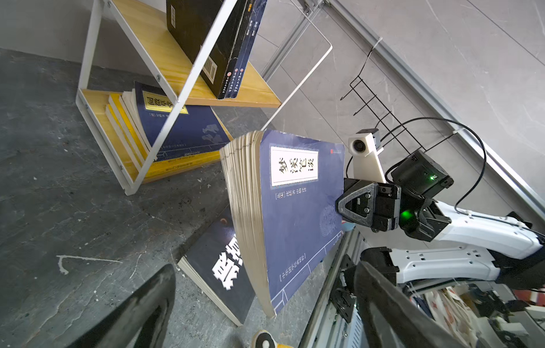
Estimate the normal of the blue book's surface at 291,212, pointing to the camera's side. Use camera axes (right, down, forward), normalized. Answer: x=0.77, y=0.06, z=-0.64
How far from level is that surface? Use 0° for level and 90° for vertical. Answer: 38°
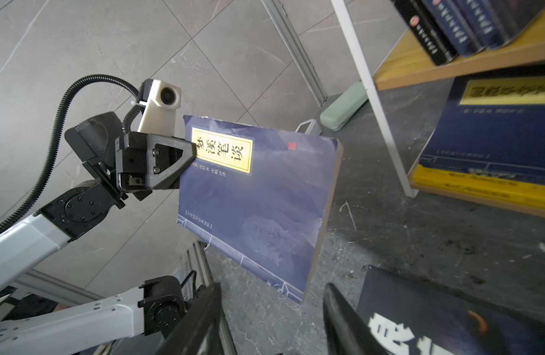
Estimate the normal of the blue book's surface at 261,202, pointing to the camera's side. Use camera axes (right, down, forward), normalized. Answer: x=-0.53, y=0.00, z=-0.85
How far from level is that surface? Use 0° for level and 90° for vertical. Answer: 43°
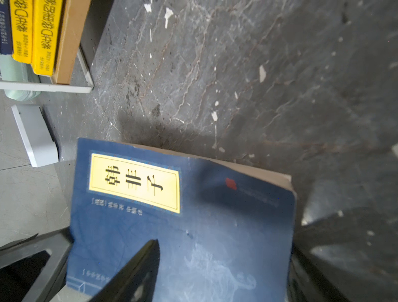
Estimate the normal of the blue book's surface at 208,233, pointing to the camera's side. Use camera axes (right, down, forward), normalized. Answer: x=-0.58, y=0.12, z=-0.81
